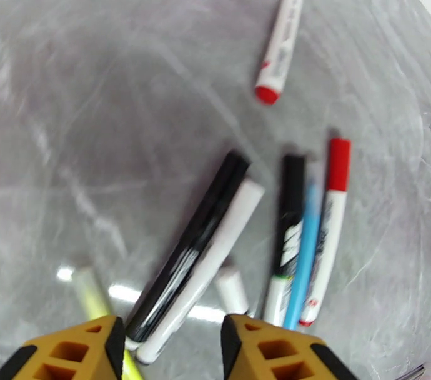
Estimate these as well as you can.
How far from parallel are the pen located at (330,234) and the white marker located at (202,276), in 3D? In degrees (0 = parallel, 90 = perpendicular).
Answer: 24°.
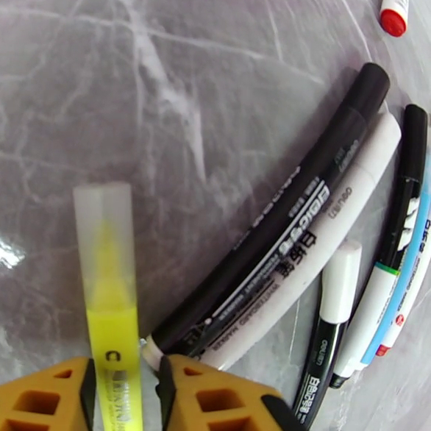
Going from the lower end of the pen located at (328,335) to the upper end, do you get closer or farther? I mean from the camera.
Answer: Closer.
